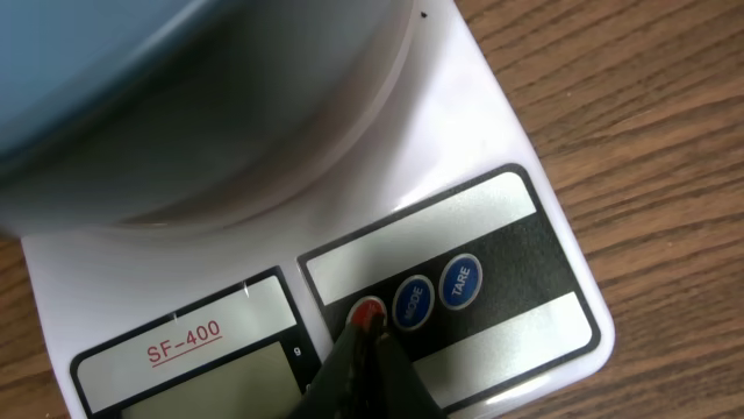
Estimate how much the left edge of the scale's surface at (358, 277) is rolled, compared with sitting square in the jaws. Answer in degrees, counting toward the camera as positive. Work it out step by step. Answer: Normal (right, down, forward): (-0.06, -0.07, -1.00)
Line between the fingertips: (1.00, 0.01, 0.00)
Result: -3
